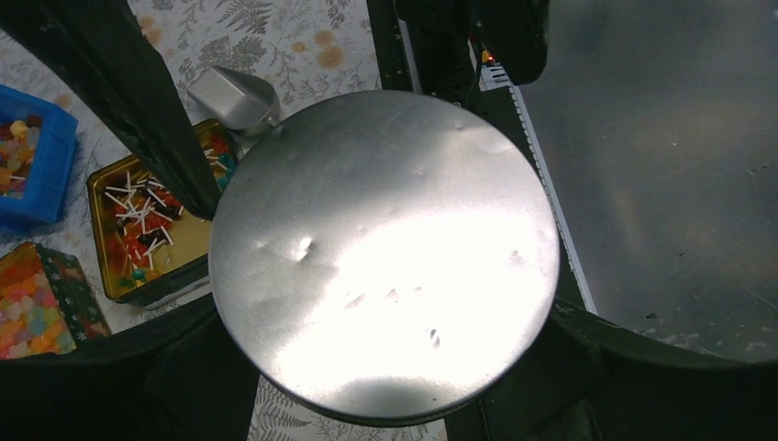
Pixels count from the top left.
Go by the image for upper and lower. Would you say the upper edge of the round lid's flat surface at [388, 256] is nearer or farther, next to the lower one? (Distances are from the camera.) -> Farther.
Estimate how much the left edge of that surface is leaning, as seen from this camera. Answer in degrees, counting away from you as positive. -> -1
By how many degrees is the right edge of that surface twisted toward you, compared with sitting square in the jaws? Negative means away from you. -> -1
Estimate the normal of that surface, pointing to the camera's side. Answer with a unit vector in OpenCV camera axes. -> [0.01, -0.40, -0.92]
